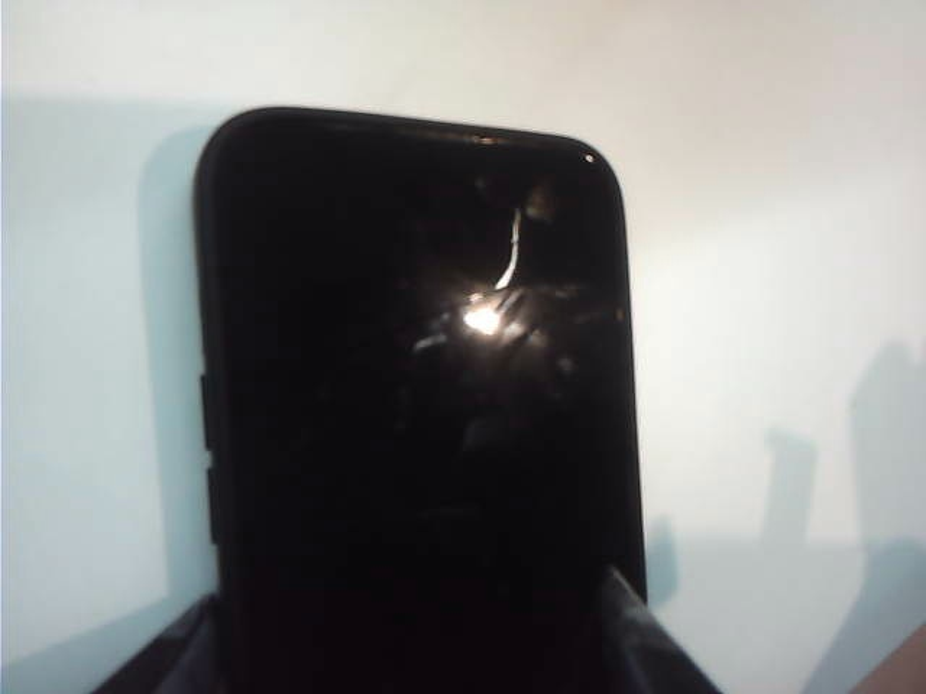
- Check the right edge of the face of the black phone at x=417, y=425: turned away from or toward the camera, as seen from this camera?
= away
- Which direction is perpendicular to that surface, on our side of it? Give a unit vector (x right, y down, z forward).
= [0.44, -0.05, -0.90]
